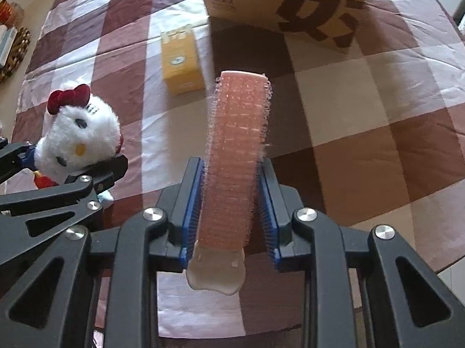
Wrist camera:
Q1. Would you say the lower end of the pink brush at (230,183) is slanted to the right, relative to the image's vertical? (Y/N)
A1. N

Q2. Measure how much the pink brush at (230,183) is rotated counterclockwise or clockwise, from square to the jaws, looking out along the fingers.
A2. Clockwise by 8 degrees

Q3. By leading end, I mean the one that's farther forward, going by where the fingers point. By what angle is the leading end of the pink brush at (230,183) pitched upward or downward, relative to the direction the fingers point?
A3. Upward by 69 degrees

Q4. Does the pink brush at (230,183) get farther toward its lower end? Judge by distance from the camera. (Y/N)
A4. Y

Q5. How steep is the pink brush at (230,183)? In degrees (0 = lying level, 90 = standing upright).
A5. 19 degrees

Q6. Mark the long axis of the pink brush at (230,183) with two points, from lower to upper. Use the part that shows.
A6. (213,292) and (246,72)

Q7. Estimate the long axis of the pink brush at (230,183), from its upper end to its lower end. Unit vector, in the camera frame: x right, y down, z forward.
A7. [-0.14, 0.97, 0.18]

